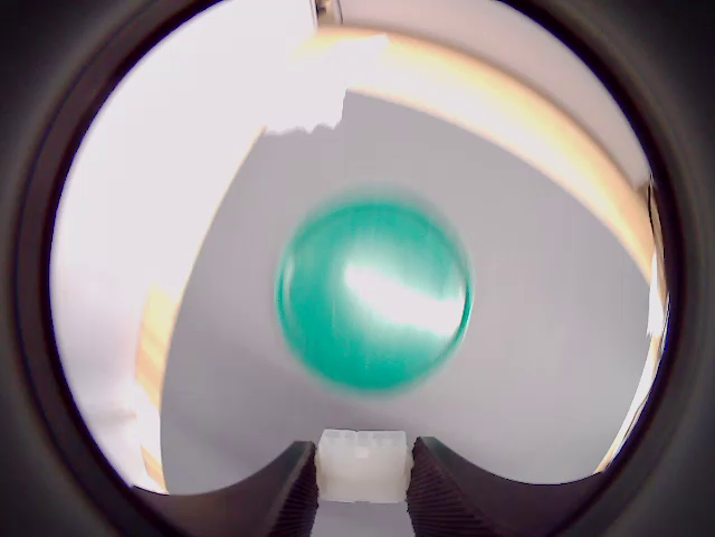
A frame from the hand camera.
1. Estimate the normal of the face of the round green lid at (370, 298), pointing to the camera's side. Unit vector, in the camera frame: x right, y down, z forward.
x=-0.07, y=-0.16, z=-0.99
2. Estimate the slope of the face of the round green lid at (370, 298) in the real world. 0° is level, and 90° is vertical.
0 degrees
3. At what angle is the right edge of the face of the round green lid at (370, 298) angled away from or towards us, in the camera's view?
2 degrees towards
